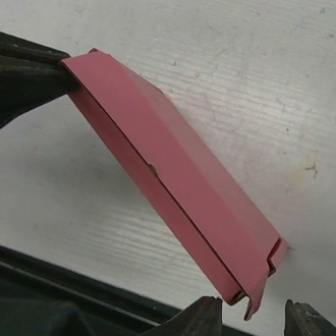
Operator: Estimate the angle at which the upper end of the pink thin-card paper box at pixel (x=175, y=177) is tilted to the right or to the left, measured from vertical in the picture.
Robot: left by 38 degrees
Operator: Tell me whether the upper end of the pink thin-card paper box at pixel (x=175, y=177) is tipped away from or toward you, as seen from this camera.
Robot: away
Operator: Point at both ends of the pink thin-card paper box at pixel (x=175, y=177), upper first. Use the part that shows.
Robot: (x=78, y=51) and (x=271, y=298)
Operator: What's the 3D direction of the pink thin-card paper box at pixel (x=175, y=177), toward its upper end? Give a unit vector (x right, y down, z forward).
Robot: x=-0.60, y=-0.78, z=0.21
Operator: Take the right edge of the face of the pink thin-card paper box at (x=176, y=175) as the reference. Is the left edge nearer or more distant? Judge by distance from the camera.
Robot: nearer
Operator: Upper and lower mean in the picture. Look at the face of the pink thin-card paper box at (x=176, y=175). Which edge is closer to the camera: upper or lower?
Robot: lower
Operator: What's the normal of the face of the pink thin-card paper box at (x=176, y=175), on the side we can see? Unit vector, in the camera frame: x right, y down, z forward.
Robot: x=0.33, y=-0.49, z=-0.81
